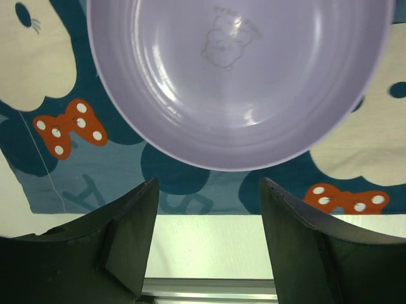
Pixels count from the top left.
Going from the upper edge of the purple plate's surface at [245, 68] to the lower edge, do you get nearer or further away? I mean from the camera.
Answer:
further away
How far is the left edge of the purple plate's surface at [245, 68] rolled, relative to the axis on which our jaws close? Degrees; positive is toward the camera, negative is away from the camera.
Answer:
-9
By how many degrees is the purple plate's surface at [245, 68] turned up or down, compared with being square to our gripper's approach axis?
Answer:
up by 22°
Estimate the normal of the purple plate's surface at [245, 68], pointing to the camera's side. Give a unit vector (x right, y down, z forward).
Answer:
[-0.18, 0.46, -0.87]
